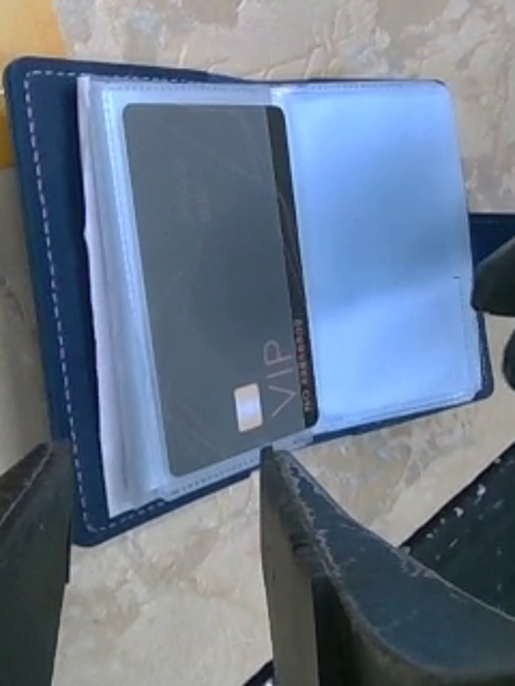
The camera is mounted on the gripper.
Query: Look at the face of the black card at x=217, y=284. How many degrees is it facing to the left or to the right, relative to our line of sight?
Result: To the right by 43 deg.
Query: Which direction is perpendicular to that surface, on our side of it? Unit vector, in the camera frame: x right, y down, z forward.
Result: [0.72, 0.00, -0.70]
